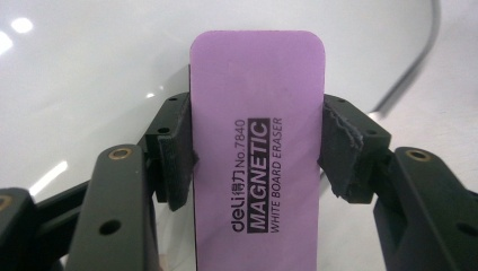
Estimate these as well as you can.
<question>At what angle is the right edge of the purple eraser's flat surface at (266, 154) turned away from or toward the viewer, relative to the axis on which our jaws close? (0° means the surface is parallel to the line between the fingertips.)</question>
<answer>2 deg away from the viewer</answer>
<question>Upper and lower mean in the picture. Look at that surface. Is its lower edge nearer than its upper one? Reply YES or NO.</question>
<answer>NO</answer>
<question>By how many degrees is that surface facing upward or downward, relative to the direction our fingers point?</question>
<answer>7 deg upward</answer>
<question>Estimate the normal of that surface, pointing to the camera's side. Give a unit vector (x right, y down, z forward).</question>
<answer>[0.03, 0.18, -0.98]</answer>
